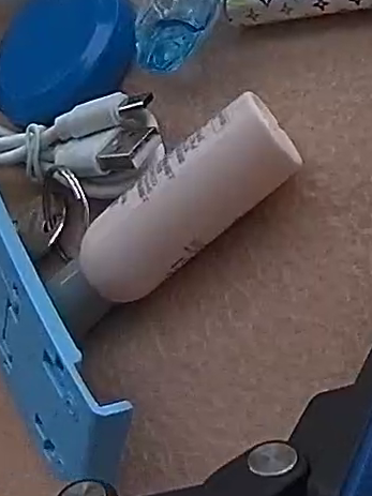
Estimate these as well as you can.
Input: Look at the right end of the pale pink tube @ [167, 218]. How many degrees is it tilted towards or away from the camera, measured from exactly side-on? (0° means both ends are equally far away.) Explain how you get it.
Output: Ends: right [277, 121]; left [63, 319]
Axis, left to right (right, down, forward): (0.71, -0.61, -0.36)
Result: 22° towards
